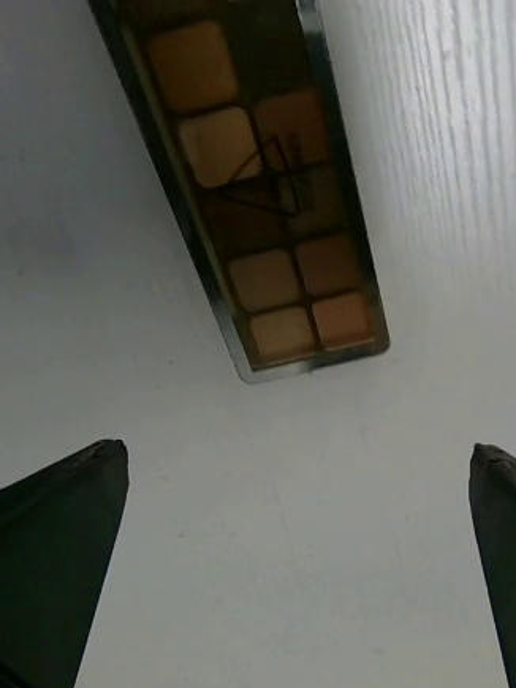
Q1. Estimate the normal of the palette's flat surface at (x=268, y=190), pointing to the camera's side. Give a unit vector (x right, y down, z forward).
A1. [-0.04, 0.54, -0.84]

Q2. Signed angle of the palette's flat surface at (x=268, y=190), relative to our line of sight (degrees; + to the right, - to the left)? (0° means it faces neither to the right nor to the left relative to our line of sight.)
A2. -2

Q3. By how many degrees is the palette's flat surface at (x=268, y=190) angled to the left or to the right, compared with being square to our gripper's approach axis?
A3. 3 deg to the right.

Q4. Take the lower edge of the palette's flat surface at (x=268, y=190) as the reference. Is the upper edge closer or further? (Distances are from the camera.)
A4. Closer.

